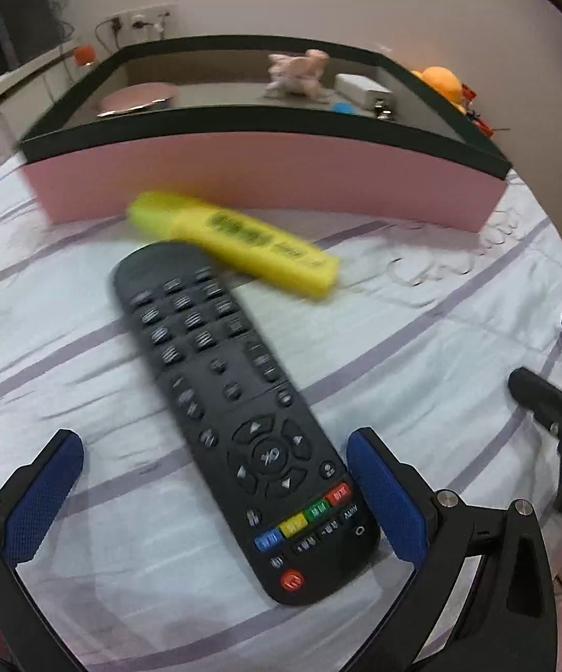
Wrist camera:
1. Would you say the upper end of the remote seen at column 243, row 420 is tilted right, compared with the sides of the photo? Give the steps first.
Ends: upper column 150, row 243; lower column 337, row 592
Result: no
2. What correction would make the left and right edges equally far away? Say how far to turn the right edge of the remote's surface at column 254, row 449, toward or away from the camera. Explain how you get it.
Normal (right, down, forward): x=0.17, y=-0.42, z=-0.89
Result: turn it toward the camera by 6 degrees
